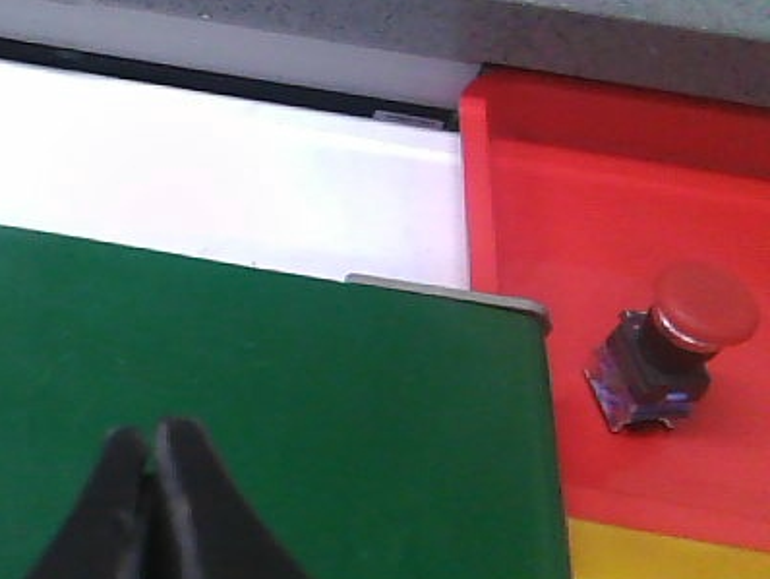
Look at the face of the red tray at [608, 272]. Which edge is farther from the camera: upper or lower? Upper
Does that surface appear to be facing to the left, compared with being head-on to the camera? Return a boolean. False
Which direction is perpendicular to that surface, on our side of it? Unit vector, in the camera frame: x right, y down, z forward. x=0.25, y=-0.60, z=-0.76
